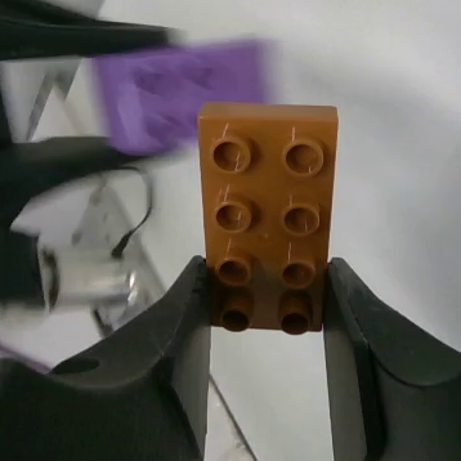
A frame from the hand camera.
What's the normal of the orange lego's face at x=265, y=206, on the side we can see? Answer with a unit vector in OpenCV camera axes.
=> (-0.11, 0.55, -0.83)
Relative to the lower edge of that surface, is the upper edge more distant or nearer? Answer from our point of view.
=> nearer
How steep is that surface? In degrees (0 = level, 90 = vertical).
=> 51°
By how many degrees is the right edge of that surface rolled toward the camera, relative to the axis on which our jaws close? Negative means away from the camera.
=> 3
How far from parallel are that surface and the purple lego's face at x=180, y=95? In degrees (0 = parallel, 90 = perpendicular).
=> 17°
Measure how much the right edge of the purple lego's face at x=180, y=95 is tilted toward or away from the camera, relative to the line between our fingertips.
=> 7° away
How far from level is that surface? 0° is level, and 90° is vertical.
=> 54°
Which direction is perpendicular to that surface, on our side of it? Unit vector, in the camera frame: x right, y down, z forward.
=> (0.06, 0.33, -0.94)
